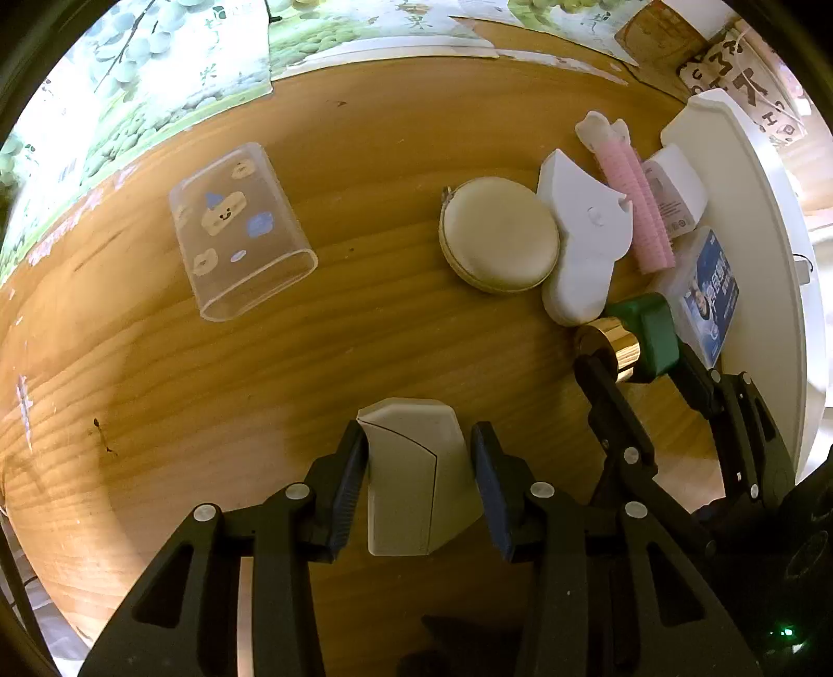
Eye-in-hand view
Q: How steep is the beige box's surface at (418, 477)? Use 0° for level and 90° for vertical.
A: 1°
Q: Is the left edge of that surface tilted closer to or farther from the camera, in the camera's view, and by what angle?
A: Closer by 10°
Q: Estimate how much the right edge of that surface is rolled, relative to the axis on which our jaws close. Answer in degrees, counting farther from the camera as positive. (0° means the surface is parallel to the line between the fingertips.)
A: 8
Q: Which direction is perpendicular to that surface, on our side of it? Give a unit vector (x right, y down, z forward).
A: x=0.15, y=-0.09, z=-0.98
